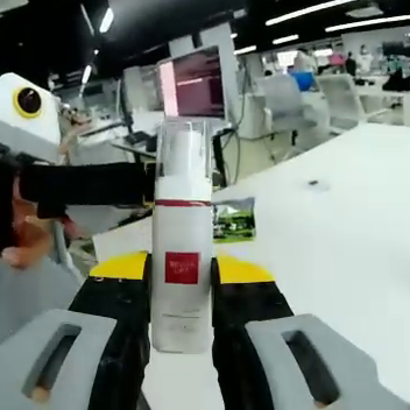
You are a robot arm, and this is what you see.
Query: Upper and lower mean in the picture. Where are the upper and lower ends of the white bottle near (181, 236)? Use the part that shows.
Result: (185, 119) and (177, 352)
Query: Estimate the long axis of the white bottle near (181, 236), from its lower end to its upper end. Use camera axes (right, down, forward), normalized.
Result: [0.02, -1.00, 0.04]
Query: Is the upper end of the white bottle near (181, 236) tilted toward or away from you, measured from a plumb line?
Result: Away from me
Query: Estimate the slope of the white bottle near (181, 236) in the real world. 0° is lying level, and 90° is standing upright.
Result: 58 degrees
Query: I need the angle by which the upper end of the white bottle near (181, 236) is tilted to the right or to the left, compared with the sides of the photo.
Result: 2 degrees to the right
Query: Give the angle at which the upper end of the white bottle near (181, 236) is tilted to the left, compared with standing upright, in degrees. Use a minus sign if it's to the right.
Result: -16
